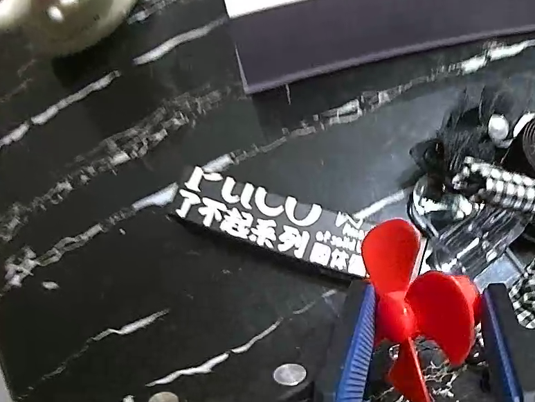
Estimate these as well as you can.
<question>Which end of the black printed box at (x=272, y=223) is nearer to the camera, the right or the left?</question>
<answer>right</answer>
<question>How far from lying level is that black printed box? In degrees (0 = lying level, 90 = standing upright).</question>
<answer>0 degrees</answer>
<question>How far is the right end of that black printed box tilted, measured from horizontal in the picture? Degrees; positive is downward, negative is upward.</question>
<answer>19</answer>
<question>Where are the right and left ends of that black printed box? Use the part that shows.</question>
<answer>(x=372, y=256) and (x=173, y=186)</answer>
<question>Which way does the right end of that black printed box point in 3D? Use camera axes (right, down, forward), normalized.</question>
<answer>(0.91, 0.30, -0.28)</answer>
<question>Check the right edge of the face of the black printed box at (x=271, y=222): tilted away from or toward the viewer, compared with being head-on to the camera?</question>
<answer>toward</answer>
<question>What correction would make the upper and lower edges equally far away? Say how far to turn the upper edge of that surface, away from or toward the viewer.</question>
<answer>turn it 18 degrees toward the viewer</answer>
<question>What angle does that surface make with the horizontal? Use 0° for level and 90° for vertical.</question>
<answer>1 degree</answer>
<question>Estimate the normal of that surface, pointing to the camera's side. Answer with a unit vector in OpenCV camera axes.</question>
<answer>(-0.17, -0.35, -0.92)</answer>
